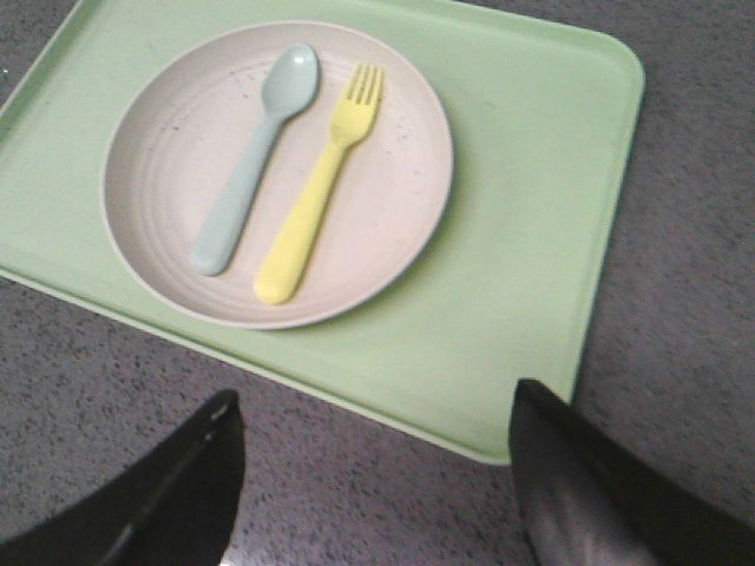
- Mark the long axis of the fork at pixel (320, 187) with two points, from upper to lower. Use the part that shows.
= (375, 66) and (266, 303)
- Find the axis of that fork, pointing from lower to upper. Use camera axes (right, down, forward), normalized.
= [0.34, -0.87, 0.35]
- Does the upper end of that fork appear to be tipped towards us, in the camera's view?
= No.
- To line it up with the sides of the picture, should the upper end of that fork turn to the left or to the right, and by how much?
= Turn it 25 degrees left.
